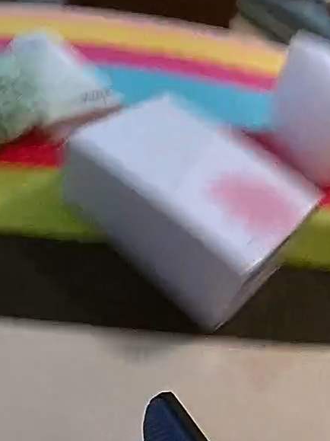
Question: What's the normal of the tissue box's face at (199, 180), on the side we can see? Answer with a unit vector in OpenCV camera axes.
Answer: (0.27, -0.70, -0.66)

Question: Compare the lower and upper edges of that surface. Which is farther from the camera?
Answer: Upper

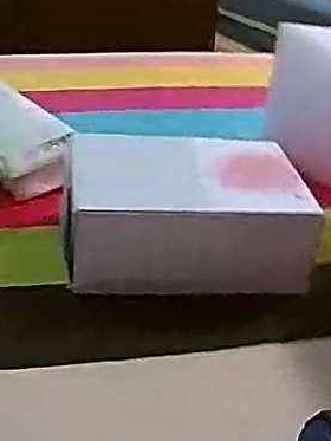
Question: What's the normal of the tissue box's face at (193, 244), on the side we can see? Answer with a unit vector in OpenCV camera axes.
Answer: (0.16, 0.46, -0.87)

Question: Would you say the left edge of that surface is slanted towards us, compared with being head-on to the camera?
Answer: Yes

